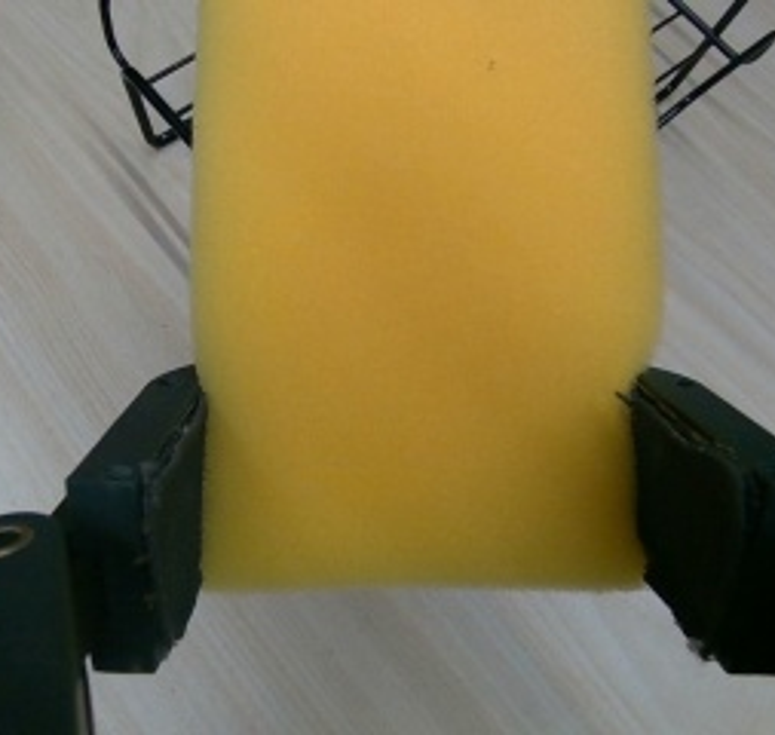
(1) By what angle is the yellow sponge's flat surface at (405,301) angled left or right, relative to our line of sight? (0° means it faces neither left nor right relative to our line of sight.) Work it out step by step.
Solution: Normal (right, down, forward): x=0.03, y=-0.05, z=-1.00
Result: 3° right
